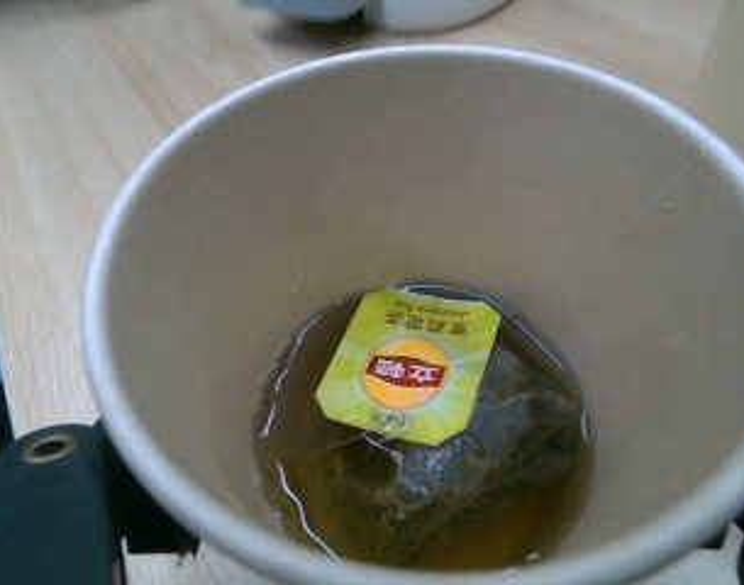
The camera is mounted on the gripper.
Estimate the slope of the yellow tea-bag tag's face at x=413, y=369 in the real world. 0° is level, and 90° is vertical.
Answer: 5 deg
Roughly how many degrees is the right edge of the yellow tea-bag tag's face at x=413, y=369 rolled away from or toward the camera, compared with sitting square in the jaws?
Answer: Toward the camera by 8 deg
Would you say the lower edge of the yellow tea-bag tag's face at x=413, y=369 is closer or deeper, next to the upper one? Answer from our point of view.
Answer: Closer
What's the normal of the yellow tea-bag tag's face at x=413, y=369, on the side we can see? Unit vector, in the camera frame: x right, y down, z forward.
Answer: [-0.10, -0.57, -0.81]
